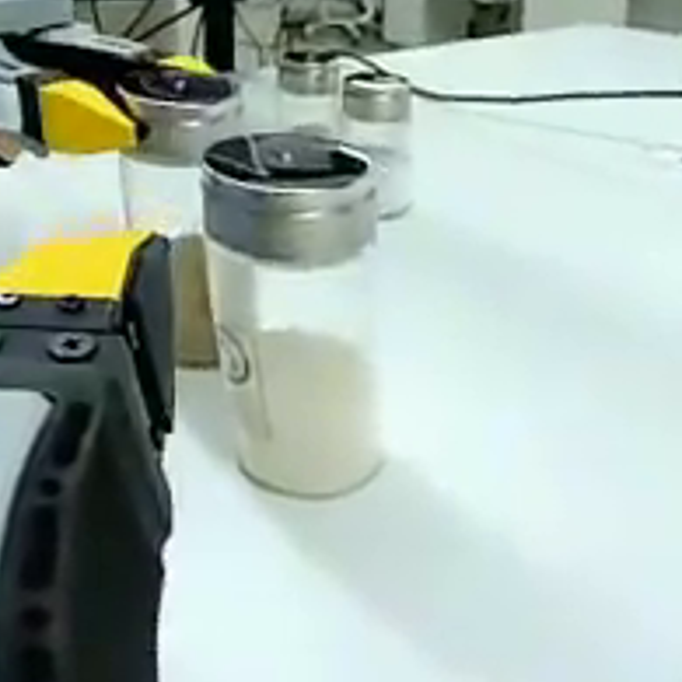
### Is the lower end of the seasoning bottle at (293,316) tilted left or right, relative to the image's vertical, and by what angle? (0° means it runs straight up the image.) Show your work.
Ends: lower (313,495); upper (286,134)
Result: Right by 4 degrees.

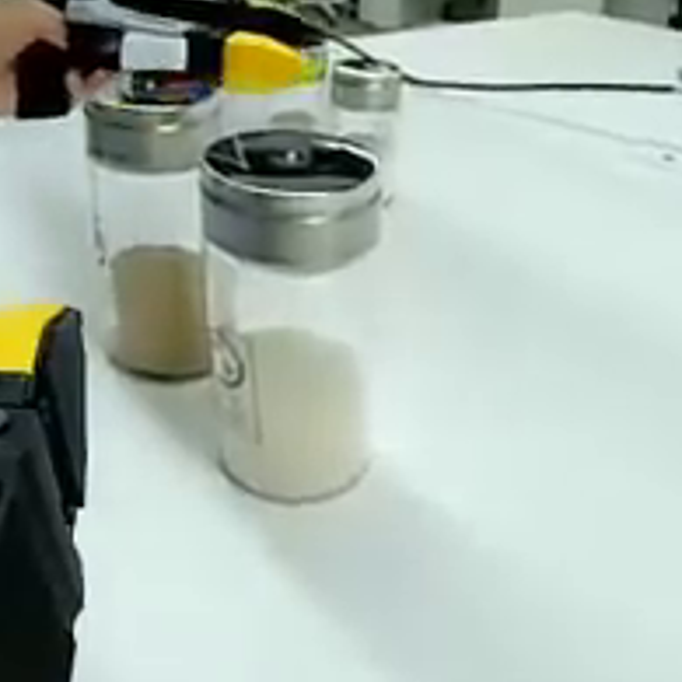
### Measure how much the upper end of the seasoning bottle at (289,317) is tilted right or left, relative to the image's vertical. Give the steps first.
Ends: upper (299,131); lower (287,501)
Result: Right by 2 degrees.

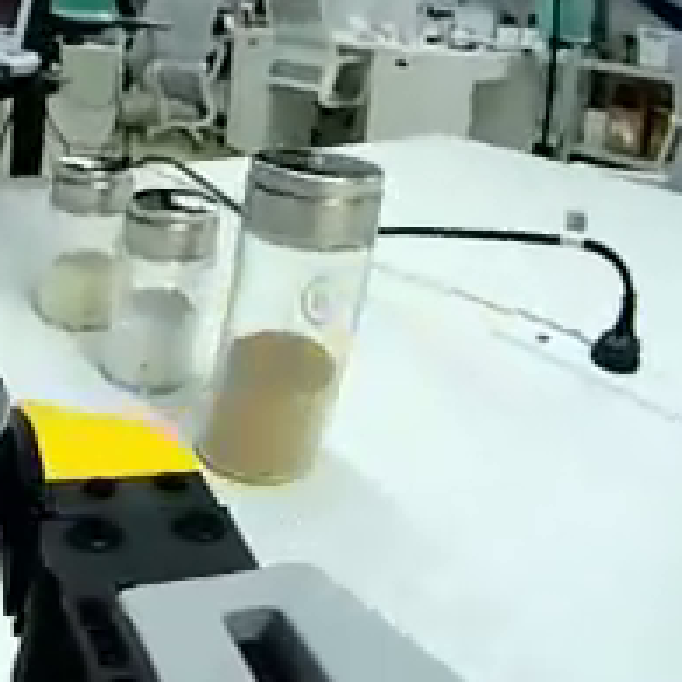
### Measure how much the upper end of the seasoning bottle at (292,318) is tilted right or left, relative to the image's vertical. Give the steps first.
Ends: upper (315,151); lower (251,481)
Result: Right by 11 degrees.

